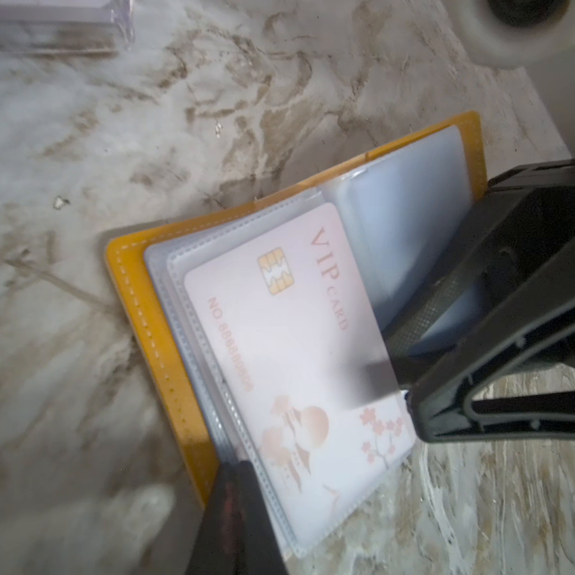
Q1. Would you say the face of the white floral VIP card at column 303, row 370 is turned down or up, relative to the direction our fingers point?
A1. up

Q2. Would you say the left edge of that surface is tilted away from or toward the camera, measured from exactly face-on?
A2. toward

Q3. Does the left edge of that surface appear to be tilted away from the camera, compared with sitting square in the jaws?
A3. no

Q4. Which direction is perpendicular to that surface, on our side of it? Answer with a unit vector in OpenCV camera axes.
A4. [0.52, -0.02, -0.85]

